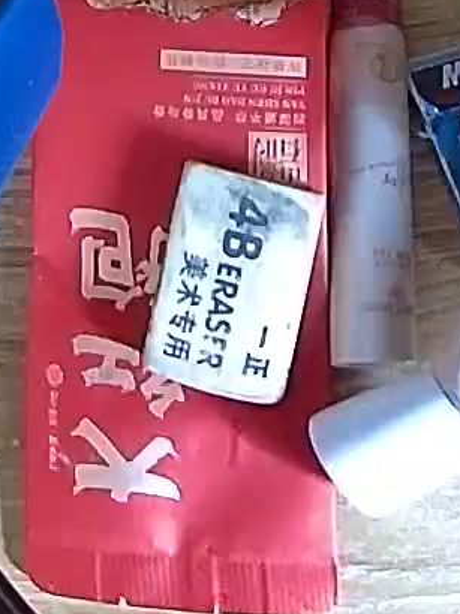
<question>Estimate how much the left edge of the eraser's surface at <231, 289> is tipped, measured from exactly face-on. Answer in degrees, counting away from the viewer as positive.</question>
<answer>4</answer>
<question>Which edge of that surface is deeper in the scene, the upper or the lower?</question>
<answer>lower</answer>
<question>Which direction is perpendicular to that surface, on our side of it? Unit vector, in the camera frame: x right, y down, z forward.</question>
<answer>[-0.06, 0.19, -0.98]</answer>
